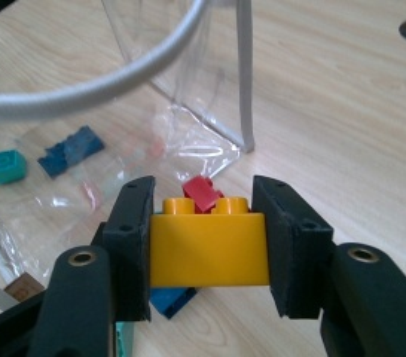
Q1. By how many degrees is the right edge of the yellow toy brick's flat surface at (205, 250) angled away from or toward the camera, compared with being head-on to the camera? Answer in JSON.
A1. {"direction": "away", "degrees": 4}

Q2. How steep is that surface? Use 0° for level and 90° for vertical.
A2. 21°

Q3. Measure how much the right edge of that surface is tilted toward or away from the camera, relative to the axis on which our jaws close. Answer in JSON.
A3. {"direction": "toward", "degrees": 2}

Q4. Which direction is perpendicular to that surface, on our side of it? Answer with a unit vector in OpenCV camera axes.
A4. [0.06, -0.21, -0.97]

